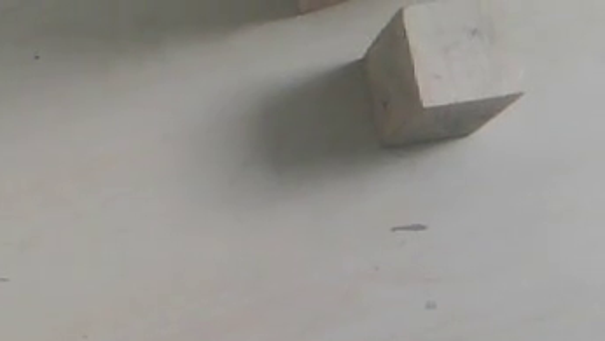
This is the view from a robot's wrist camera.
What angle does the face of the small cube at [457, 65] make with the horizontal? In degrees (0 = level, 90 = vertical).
1 degree.
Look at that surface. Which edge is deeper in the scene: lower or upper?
Upper.
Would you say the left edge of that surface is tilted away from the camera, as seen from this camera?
No.
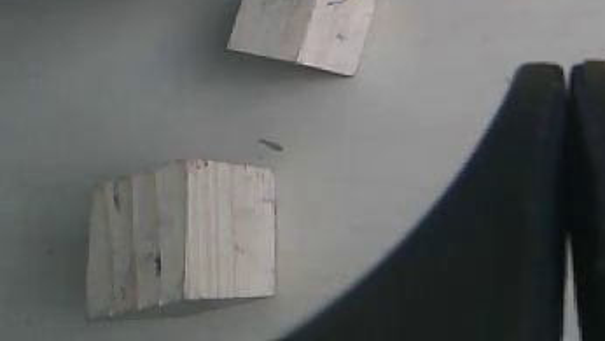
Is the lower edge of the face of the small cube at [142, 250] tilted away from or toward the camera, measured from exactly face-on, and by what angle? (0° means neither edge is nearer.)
Toward by 4 degrees.
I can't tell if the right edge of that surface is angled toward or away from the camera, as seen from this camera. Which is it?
Toward.
